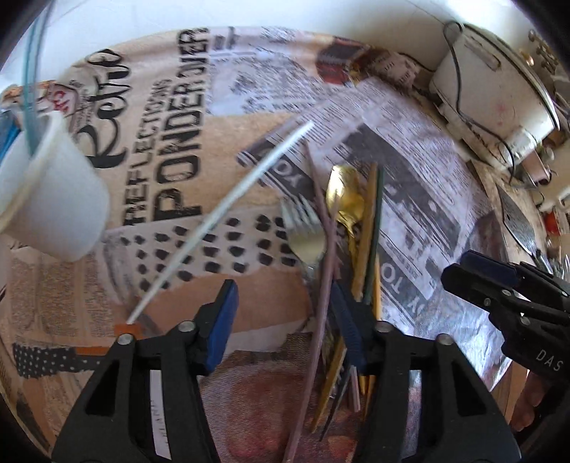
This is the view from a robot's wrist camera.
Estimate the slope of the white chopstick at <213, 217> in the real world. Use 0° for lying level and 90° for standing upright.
1°.
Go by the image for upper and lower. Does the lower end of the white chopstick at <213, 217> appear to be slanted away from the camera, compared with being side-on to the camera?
No.
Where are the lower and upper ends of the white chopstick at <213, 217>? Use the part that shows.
<128, 324> and <312, 121>
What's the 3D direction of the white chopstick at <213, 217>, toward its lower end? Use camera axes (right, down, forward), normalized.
[-0.57, 0.74, -0.36]
